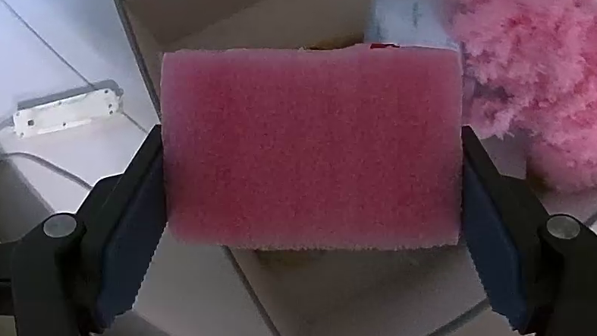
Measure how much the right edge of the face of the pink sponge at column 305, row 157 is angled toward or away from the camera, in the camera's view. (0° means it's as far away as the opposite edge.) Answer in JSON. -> {"direction": "none", "degrees": 0}
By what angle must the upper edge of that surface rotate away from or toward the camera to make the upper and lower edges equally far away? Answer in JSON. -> {"turn": "away", "degrees": 8}
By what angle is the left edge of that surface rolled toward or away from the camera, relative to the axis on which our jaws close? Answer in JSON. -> {"direction": "none", "degrees": 0}
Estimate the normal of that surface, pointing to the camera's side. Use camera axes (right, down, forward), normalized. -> x=-0.02, y=0.16, z=-0.99
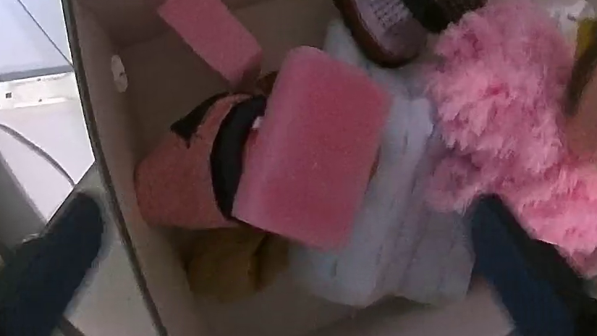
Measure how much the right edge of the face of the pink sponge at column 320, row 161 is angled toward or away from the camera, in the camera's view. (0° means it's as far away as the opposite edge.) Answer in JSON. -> {"direction": "away", "degrees": 28}
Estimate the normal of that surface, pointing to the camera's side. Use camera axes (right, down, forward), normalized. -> x=0.42, y=0.12, z=-0.90
